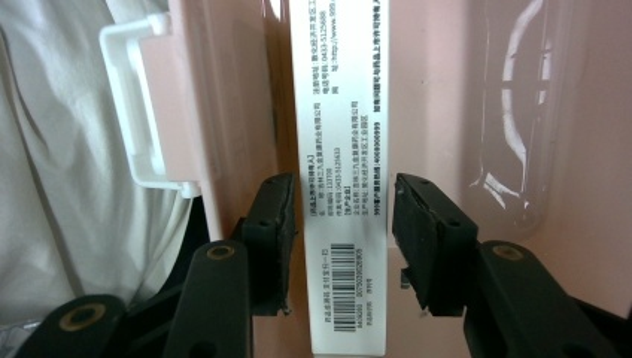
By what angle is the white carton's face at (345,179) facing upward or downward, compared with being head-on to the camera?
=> 16° down
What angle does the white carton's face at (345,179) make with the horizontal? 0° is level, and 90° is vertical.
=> 0°
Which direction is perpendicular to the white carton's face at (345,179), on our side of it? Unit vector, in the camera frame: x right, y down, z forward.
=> x=-0.10, y=0.27, z=-0.96
